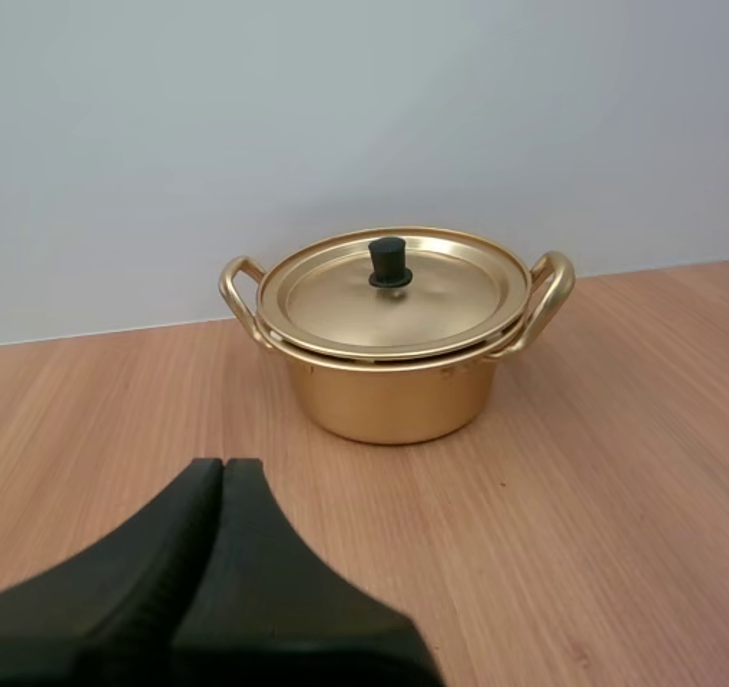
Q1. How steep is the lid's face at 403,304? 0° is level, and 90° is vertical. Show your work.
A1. Normal (right, down, forward): [-0.06, -0.83, -0.56]
Up: [-0.05, -0.86, -0.51]
Result: 3 deg

